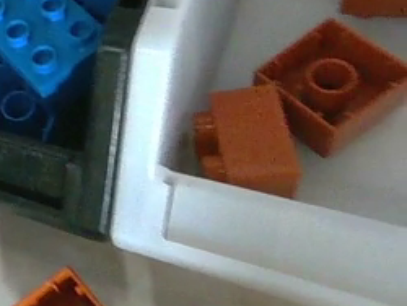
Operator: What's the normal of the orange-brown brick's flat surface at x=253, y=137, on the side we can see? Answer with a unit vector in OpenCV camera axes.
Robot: (-0.01, -0.43, -0.90)
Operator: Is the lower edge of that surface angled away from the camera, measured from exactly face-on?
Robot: no
